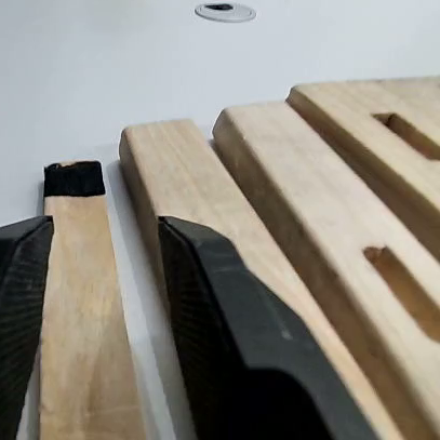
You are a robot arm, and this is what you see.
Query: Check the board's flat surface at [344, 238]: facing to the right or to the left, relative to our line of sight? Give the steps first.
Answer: Normal (right, down, forward): (0.23, -0.67, -0.70)
Result: right
